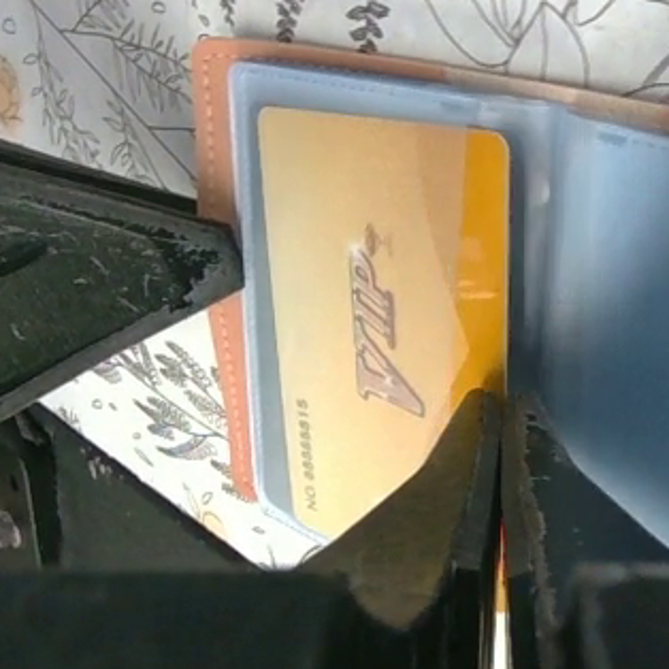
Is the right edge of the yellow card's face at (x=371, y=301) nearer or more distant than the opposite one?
Nearer
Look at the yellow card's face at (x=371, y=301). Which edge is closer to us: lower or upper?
Upper
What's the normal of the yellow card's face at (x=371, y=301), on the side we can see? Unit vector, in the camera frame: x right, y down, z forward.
x=-0.73, y=0.27, z=-0.62
